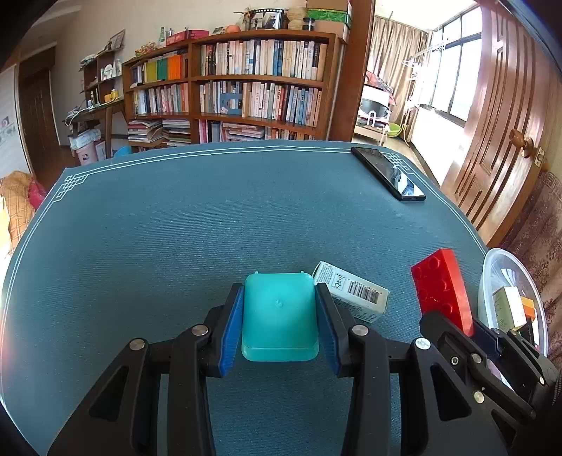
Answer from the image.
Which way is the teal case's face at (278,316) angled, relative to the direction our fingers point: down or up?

Up

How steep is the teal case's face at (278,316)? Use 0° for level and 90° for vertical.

16 degrees

